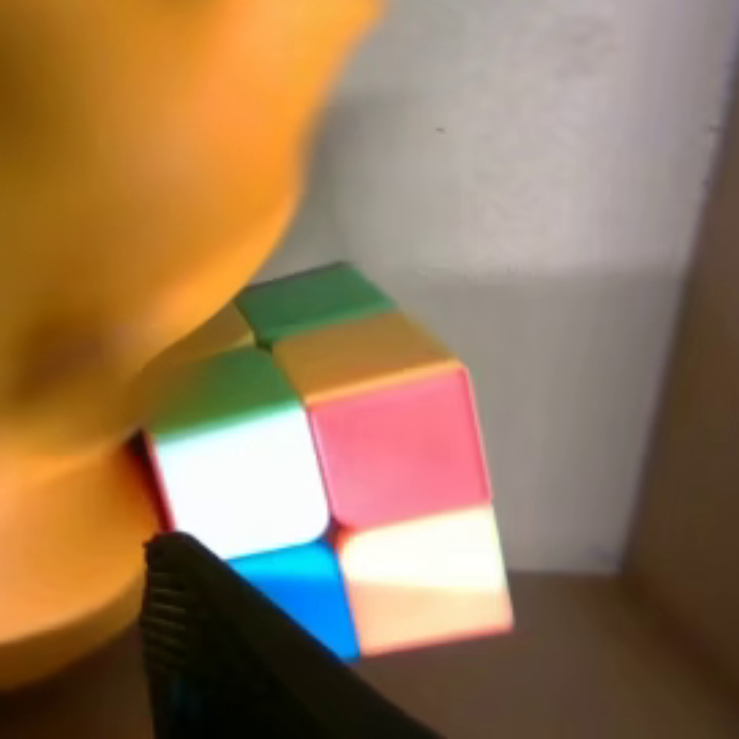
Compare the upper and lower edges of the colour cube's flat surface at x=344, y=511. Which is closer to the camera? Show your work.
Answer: Normal (right, down, forward): [0.34, 0.34, -0.88]
Result: Upper.
